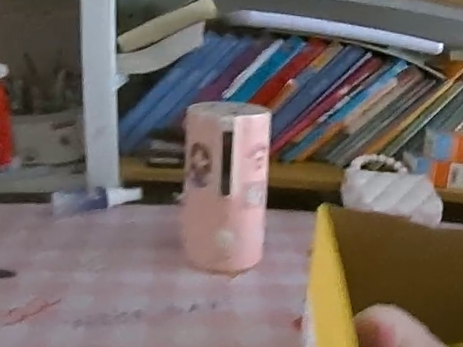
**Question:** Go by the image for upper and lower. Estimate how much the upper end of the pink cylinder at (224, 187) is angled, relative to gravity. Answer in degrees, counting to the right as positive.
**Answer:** 1

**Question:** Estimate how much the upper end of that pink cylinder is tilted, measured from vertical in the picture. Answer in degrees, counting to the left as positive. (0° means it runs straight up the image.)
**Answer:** -3

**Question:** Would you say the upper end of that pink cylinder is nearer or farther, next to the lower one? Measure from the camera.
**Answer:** nearer

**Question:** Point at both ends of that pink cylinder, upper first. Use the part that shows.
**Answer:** (229, 102) and (219, 272)

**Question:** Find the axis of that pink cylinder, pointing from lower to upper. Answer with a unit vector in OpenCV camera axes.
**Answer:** [0.06, -0.96, -0.28]

